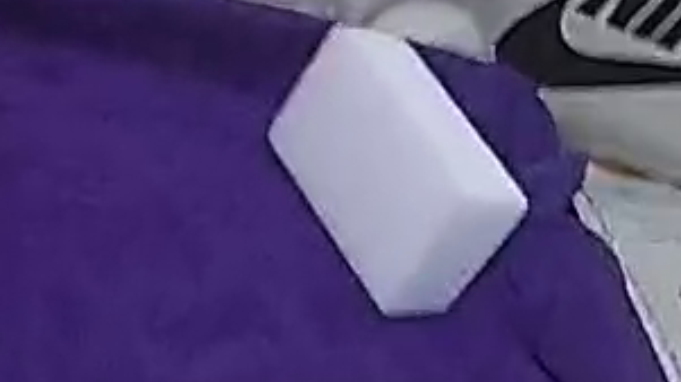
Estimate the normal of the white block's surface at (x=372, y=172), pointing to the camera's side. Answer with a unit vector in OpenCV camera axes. x=-0.68, y=-0.02, z=-0.74
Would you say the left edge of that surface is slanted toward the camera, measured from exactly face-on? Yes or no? No.
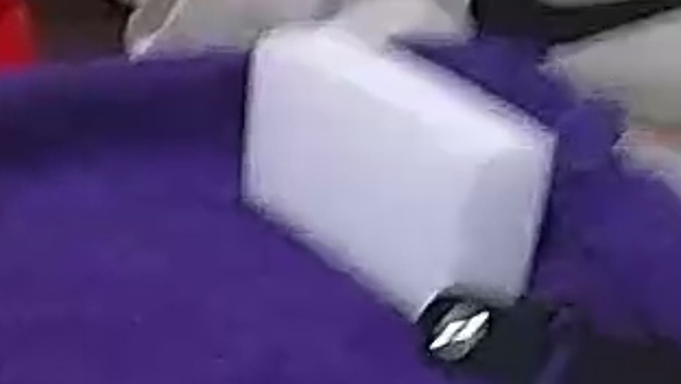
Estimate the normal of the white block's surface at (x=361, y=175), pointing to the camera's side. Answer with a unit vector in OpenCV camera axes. x=-0.73, y=0.17, z=-0.67
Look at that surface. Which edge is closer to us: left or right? Right.
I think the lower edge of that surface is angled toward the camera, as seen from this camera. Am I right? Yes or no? No.
